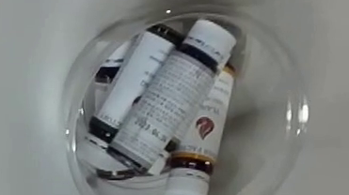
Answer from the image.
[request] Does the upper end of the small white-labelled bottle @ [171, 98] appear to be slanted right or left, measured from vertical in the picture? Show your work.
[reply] Ends: upper [220, 26]; lower [125, 165]
Result: right
